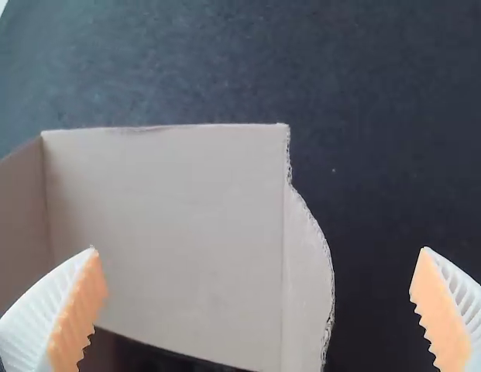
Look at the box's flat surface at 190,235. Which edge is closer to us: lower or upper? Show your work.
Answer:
Normal (right, down, forward): [-0.35, 0.14, -0.92]
Result: upper
